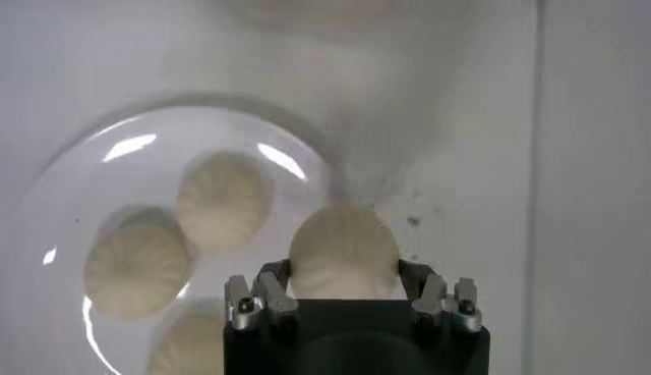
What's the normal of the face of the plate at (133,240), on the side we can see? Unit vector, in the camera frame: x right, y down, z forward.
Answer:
x=0.25, y=-0.03, z=-0.97
